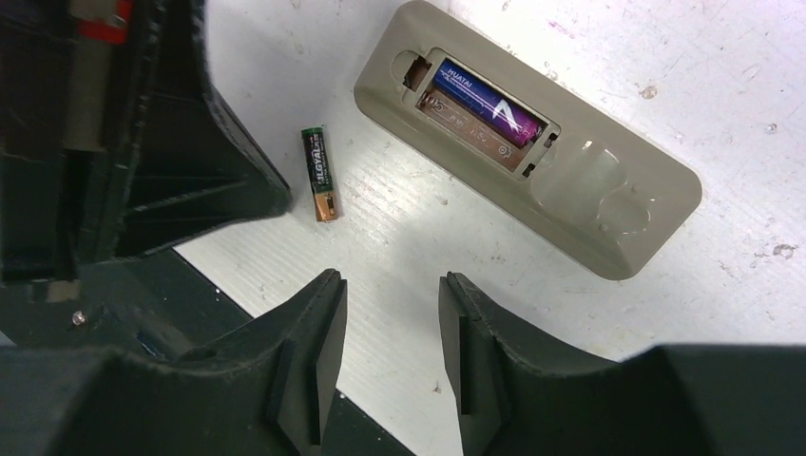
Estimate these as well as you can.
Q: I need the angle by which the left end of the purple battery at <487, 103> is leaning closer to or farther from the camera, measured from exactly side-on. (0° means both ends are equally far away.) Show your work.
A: Ends: left <437, 69>; right <536, 137>
Axis, right to left (right, down, forward): (-0.79, -0.60, 0.11)
Result: 7° farther from the camera.
